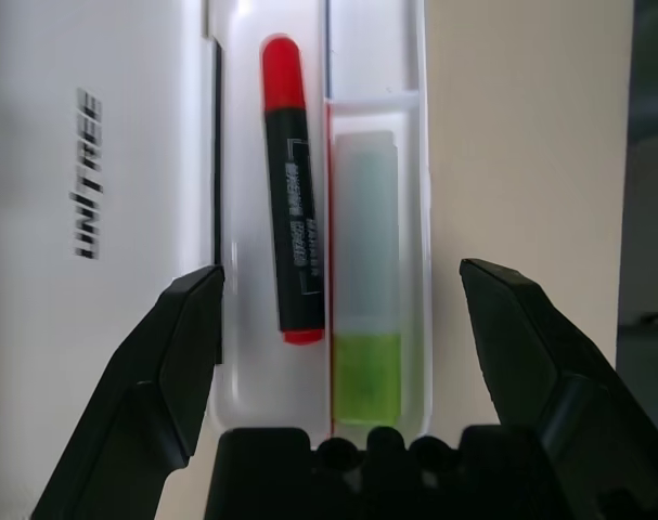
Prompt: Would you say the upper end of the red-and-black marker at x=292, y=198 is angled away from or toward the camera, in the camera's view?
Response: Away

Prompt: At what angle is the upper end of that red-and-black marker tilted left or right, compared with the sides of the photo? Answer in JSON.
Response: {"direction": "left", "degrees": 4}

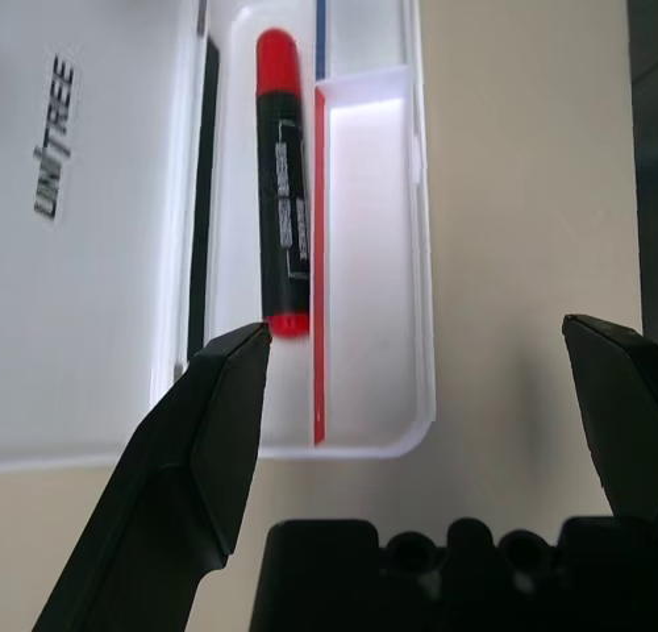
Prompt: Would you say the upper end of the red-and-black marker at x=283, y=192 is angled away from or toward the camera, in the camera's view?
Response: Away

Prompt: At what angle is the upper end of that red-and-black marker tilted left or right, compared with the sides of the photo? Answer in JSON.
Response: {"direction": "left", "degrees": 3}

